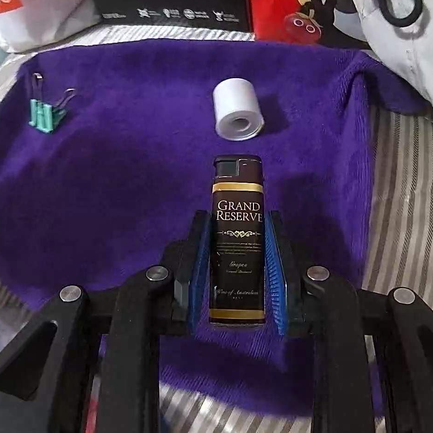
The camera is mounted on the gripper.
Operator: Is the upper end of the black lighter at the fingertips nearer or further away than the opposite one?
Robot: further away
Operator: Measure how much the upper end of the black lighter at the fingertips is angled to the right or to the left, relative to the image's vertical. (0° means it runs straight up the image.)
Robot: 0 deg
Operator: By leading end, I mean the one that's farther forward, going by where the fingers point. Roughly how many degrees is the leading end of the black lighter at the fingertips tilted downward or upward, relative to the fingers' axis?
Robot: 43 deg up
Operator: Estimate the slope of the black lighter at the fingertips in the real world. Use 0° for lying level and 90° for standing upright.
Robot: 1 deg
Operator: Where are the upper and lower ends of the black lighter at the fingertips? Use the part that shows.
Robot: (237, 155) and (236, 325)
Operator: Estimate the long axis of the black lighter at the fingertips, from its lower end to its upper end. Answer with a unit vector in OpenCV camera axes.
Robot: x=0.04, y=-0.95, z=0.31
